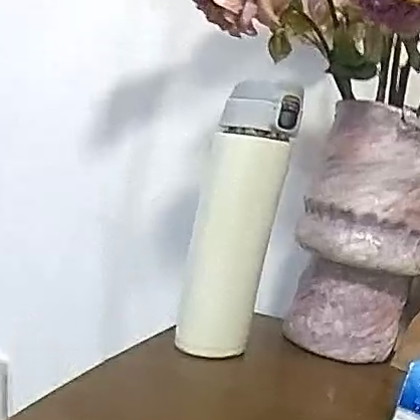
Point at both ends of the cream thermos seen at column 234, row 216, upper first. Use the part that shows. column 271, row 78 and column 207, row 359
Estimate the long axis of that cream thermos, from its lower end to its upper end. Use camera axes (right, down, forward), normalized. x=0.15, y=-0.98, z=-0.13
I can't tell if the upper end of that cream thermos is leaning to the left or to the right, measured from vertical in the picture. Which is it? Right
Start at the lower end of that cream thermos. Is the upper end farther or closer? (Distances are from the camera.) Closer
